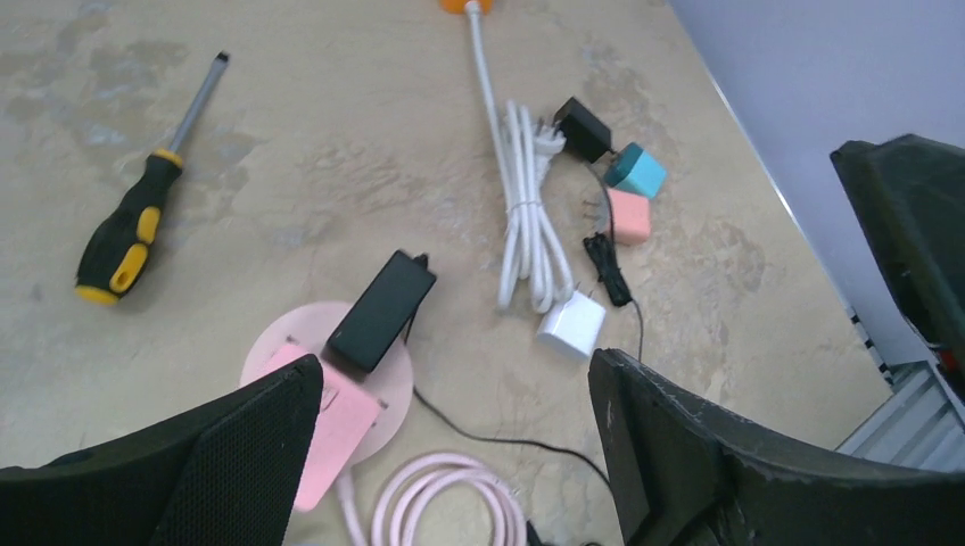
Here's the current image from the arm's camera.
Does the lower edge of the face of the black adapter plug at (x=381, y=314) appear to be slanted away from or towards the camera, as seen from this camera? Towards the camera
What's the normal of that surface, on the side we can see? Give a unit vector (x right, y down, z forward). x=0.31, y=-0.30, z=-0.90
